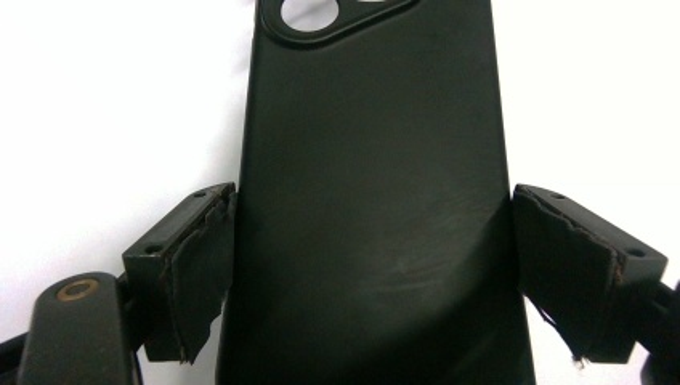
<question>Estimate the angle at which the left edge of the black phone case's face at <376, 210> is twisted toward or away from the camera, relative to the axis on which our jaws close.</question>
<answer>3 degrees away</answer>
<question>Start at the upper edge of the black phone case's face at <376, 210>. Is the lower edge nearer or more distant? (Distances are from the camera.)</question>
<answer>Nearer</answer>
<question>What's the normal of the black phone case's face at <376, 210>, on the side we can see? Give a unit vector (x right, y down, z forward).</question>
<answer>[-0.05, -0.26, -0.97]</answer>
